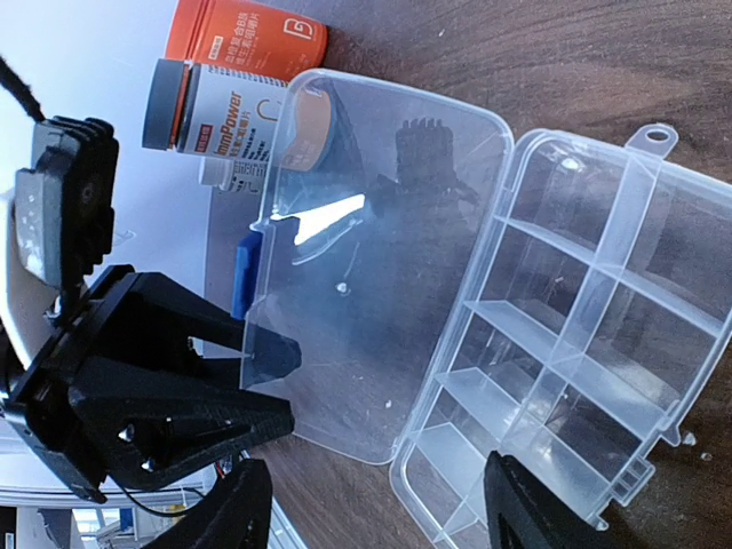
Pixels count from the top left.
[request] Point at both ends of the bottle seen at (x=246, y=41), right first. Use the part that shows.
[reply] (x=325, y=51) and (x=167, y=36)
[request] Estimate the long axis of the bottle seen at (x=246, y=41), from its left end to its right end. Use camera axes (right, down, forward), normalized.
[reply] (0.89, -0.06, 0.46)
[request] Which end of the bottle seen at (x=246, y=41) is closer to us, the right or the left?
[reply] The left end.
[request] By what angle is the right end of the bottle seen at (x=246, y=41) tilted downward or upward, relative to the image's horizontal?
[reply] Downward by 5°.
